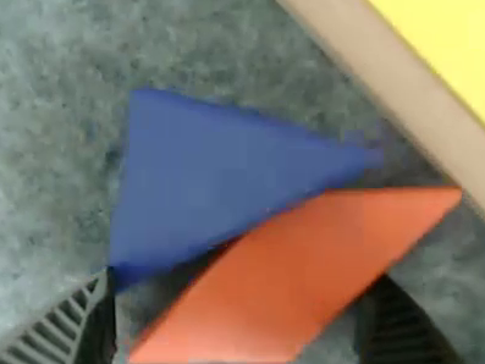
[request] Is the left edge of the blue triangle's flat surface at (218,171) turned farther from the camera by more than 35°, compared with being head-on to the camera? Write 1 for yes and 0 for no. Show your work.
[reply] Normal (right, down, forward): x=-0.35, y=0.04, z=-0.94
Result: 0
